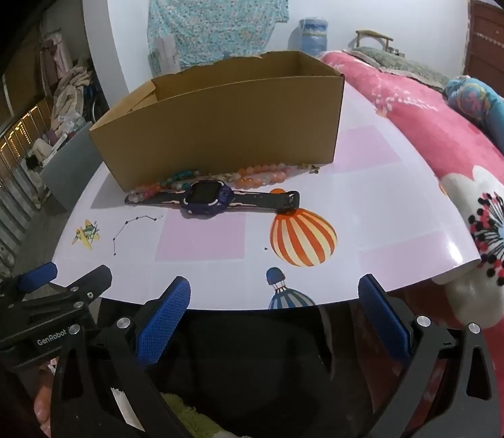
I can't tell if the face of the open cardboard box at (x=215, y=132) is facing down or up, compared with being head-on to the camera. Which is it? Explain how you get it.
Normal (right, down, forward): [0.08, 0.86, -0.51]
Result: Down

